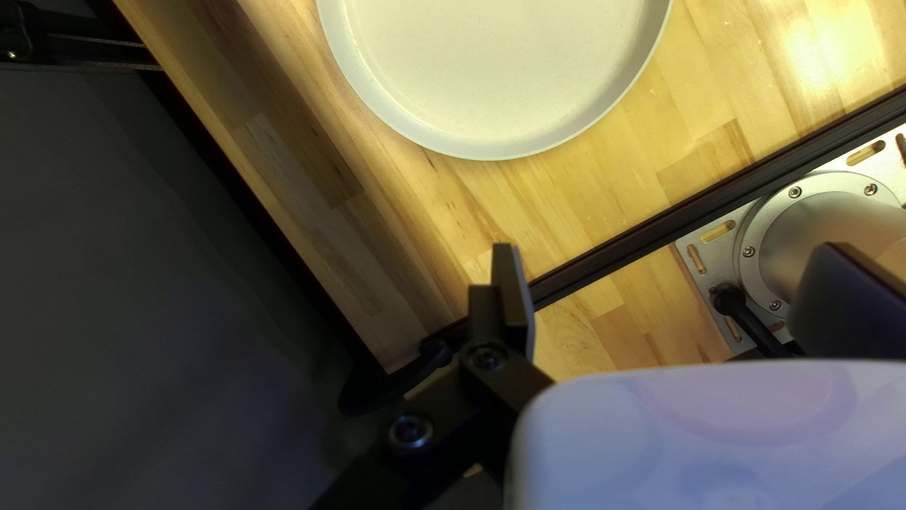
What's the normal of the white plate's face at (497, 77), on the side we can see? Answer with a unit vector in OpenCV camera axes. (-0.07, 0.30, -0.95)
